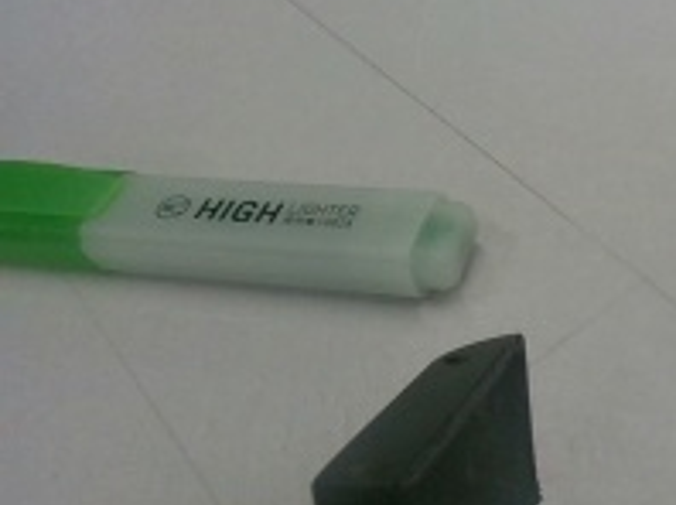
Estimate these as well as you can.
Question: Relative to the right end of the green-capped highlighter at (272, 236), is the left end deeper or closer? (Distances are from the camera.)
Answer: Deeper

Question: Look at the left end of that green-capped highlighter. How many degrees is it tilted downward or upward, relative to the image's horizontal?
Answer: Upward by 4 deg

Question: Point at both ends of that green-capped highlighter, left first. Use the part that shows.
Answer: (1, 214) and (475, 251)

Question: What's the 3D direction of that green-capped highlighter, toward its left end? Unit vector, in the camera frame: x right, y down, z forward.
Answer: [-0.85, -0.05, 0.53]

